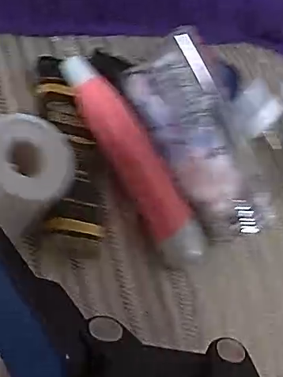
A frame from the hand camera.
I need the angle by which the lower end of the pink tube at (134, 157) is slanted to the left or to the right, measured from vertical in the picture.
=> 30 deg right
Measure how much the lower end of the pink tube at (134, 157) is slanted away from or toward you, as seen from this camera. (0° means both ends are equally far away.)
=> 0 deg
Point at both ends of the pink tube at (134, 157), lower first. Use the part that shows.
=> (190, 263) and (68, 56)
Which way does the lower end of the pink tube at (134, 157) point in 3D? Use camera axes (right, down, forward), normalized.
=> x=0.53, y=0.84, z=0.06
